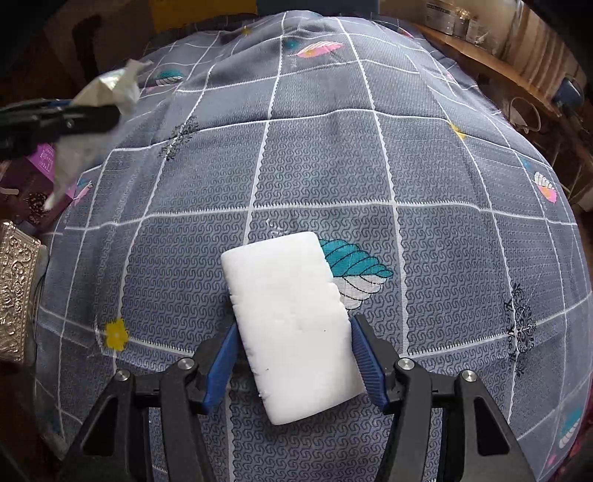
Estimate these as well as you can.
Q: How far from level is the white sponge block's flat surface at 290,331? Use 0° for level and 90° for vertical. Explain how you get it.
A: Normal (right, down, forward): (0.13, -0.37, -0.92)
Up: (-0.08, -0.41, -0.91)
Result: 12 deg
